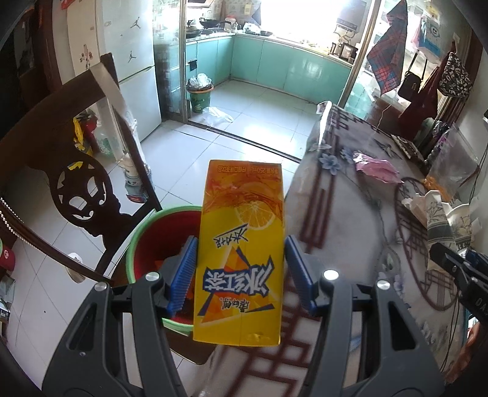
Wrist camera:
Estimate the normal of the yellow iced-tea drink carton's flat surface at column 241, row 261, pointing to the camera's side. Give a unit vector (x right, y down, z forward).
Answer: [0.02, -0.38, -0.93]
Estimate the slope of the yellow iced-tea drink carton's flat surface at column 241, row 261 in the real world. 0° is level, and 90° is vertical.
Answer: 14 deg
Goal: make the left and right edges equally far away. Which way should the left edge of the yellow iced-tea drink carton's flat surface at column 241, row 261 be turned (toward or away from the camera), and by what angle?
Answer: 0 deg
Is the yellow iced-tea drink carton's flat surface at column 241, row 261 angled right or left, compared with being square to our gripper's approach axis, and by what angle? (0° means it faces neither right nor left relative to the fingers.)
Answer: 0 deg
